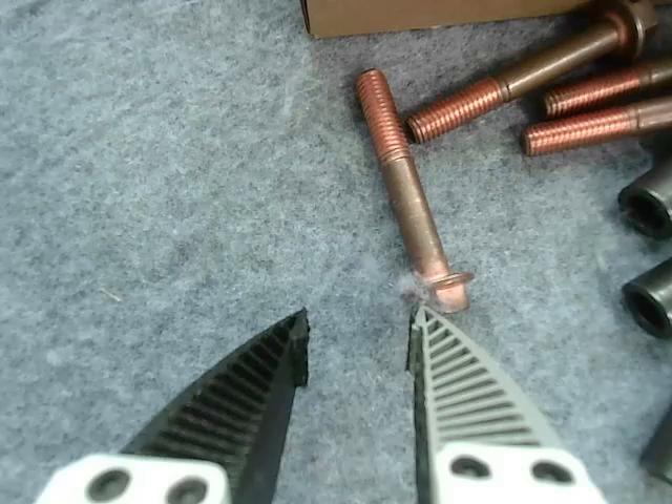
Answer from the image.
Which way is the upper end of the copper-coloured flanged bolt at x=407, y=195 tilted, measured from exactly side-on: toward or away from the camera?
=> Away.
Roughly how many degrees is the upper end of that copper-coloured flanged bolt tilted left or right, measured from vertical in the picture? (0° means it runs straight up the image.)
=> Left by 19°.
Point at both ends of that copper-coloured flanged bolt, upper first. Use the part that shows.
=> x=366, y=71 and x=448, y=314
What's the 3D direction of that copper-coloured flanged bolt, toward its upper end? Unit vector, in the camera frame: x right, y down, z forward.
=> [-0.27, -0.94, 0.21]
